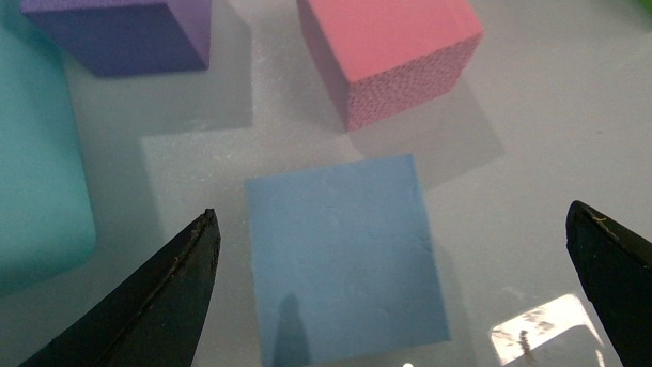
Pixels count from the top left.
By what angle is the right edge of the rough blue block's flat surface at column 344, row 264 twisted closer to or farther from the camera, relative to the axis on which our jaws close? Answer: 1° closer.
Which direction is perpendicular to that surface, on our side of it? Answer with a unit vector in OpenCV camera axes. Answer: (-0.04, -0.22, -0.98)
